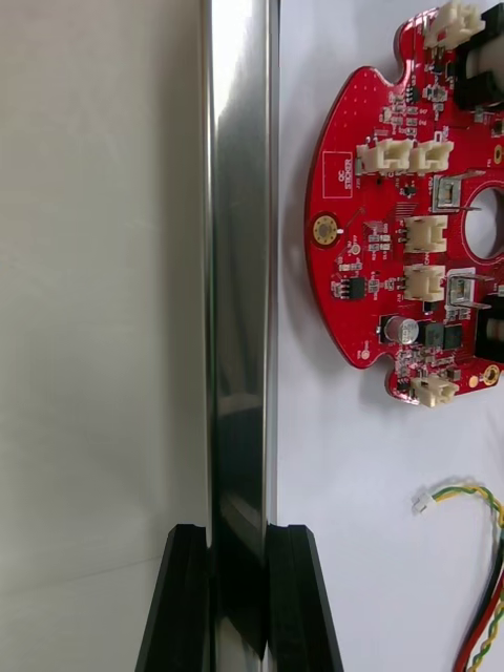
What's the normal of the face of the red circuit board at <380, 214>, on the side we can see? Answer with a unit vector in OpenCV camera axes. (0.29, 0.19, -0.94)
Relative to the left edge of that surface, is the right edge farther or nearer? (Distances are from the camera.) farther
